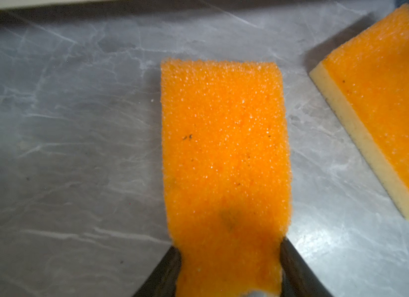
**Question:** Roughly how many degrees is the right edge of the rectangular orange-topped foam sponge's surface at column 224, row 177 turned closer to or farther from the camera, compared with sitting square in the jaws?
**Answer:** 4° farther

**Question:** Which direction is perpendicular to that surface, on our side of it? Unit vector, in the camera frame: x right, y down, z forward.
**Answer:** x=-0.08, y=-0.12, z=-0.99

